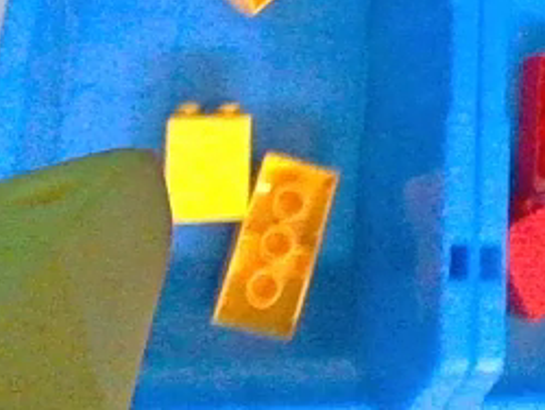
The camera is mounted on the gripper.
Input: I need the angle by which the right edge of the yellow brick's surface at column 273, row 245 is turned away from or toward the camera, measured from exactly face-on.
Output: 7 deg away
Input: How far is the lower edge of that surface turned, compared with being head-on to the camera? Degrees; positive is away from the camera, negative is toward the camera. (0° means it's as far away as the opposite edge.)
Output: -1
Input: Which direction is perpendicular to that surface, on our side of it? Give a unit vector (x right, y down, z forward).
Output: (0.12, -0.06, -0.99)
